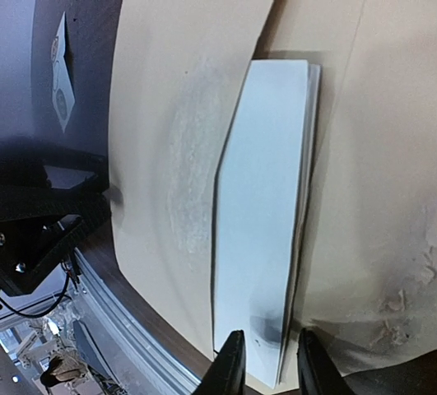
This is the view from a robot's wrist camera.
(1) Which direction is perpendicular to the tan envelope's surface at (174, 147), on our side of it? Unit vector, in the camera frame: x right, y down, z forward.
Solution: [-0.73, 0.23, -0.64]
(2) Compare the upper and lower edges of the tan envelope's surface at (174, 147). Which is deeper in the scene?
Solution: Lower.
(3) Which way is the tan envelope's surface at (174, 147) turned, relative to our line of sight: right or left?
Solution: Left.
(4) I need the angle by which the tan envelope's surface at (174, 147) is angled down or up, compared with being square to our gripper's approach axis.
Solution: Up by 8 degrees.
